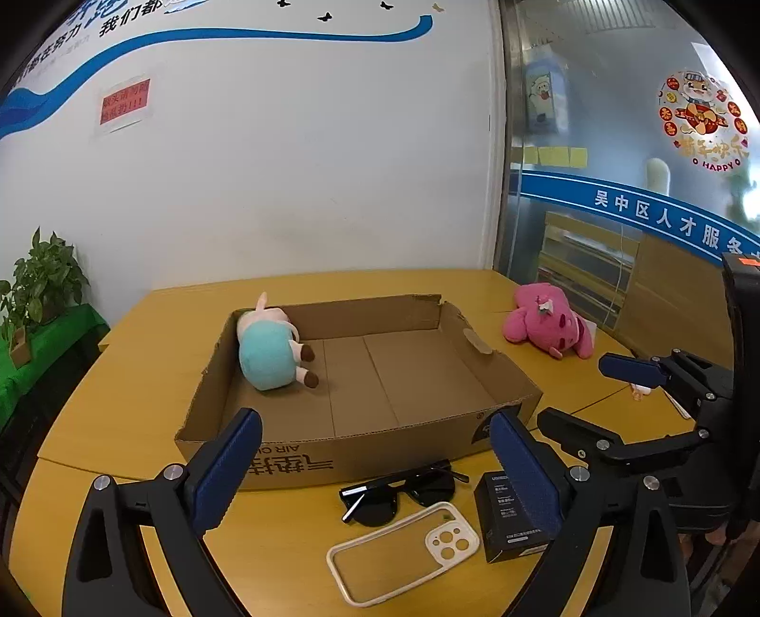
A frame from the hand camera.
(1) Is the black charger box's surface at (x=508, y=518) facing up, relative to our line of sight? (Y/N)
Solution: Y
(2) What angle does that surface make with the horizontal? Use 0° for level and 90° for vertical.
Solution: 2 deg
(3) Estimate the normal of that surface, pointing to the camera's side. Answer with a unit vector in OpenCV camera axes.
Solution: x=0.01, y=-0.92, z=-0.39
